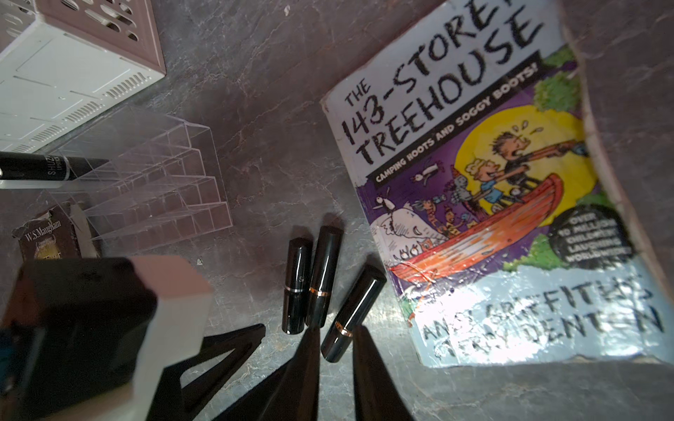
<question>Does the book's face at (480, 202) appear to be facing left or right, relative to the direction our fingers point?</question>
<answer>left</answer>
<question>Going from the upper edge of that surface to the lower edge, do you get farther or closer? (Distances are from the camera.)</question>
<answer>farther</answer>
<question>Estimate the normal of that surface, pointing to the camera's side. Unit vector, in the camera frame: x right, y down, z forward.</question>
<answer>[-0.46, 0.17, -0.87]</answer>
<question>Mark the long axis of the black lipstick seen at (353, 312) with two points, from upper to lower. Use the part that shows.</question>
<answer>(377, 269) and (326, 360)</answer>
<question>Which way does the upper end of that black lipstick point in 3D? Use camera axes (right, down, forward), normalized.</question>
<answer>[0.45, -0.87, -0.21]</answer>
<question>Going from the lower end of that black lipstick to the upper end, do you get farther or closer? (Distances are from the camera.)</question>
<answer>closer</answer>
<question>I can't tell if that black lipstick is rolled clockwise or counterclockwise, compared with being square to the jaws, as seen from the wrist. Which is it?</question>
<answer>clockwise</answer>
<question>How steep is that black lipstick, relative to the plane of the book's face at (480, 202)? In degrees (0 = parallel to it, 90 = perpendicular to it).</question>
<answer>10°</answer>
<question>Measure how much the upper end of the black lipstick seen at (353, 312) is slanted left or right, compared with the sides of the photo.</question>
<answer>29° right</answer>
